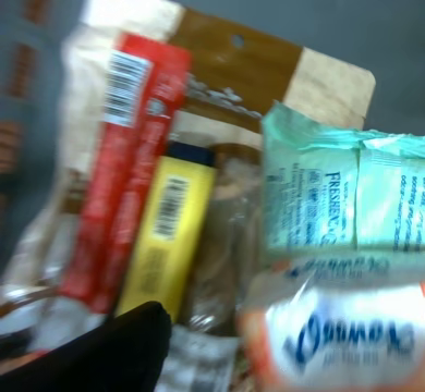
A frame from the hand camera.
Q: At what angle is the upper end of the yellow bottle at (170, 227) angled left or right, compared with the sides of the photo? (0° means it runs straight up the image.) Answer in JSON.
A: {"direction": "right", "degrees": 17}
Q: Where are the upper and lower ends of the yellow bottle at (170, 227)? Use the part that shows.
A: (195, 145) and (144, 317)
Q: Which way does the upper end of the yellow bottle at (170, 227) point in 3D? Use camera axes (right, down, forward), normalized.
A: (0.27, -0.96, -0.05)
